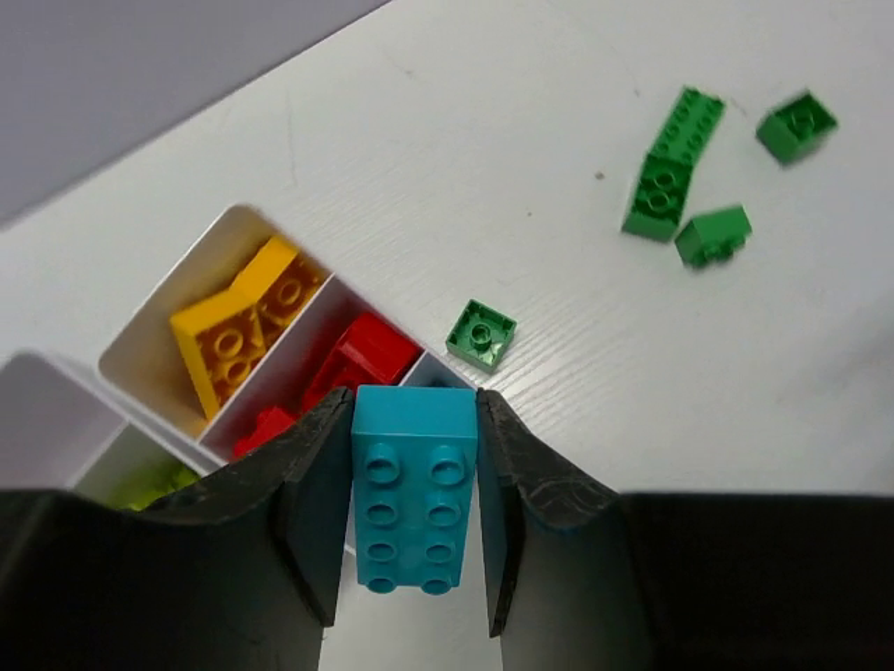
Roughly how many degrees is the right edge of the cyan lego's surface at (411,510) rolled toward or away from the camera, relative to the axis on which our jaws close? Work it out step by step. Normal (right, down, forward): [0.10, 0.51, -0.85]
Line between the fingertips: [1.00, 0.00, 0.01]
Result: away by 6 deg
